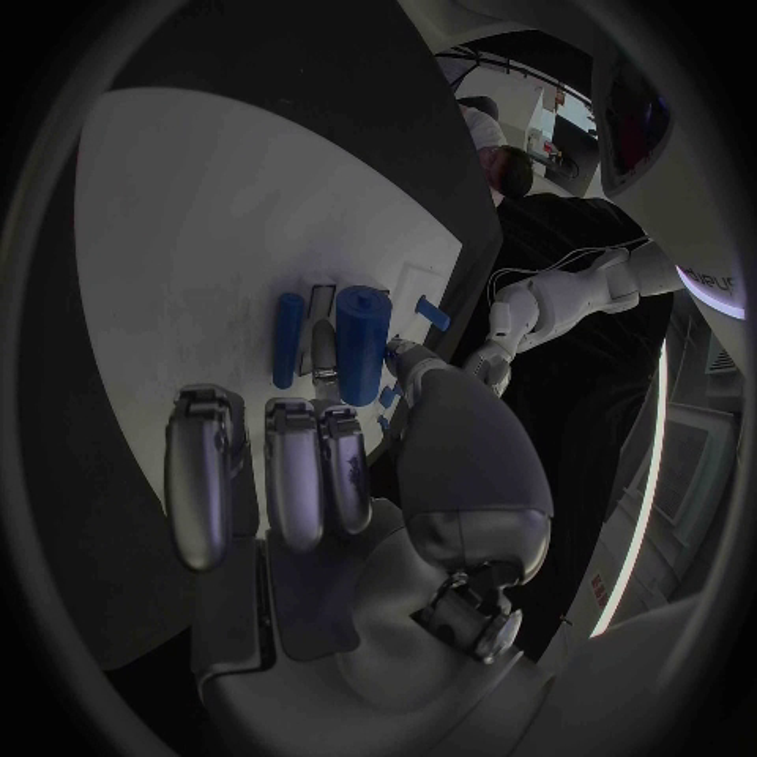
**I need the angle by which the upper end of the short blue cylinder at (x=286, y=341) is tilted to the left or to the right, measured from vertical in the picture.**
to the right by 6 degrees

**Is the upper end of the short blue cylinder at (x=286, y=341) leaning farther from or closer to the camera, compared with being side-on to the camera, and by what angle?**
closer to the camera by 24 degrees

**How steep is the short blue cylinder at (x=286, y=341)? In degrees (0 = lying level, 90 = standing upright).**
4 degrees

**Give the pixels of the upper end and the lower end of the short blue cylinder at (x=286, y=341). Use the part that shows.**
(x=293, y=293) and (x=282, y=389)

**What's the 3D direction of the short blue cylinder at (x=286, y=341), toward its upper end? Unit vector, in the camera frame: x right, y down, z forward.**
[0.31, -0.85, -0.42]

